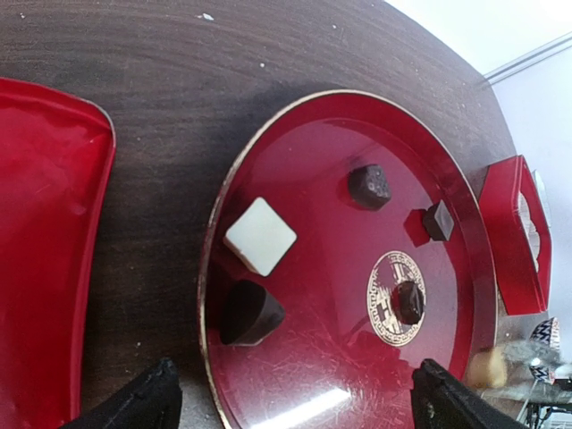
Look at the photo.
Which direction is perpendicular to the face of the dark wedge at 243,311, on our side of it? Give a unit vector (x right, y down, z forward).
x=-0.69, y=-0.49, z=-0.53
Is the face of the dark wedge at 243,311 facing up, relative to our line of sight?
Yes.
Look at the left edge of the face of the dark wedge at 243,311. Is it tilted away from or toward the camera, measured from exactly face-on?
Away from the camera.
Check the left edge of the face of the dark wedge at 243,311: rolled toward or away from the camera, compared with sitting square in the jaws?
Away from the camera.
